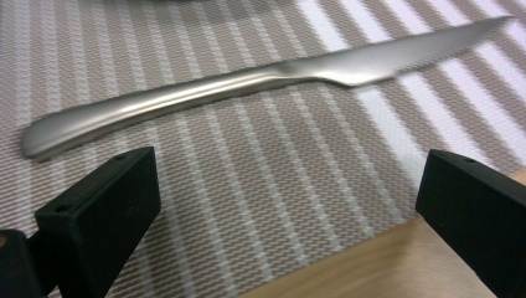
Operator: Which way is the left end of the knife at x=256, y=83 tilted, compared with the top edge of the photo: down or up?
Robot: down
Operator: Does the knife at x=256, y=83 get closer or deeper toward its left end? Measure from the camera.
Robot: closer
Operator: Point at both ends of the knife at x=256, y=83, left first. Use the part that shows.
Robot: x=13, y=132 and x=510, y=32
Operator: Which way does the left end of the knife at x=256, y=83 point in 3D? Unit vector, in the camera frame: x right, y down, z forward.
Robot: (-0.97, 0.23, -0.12)
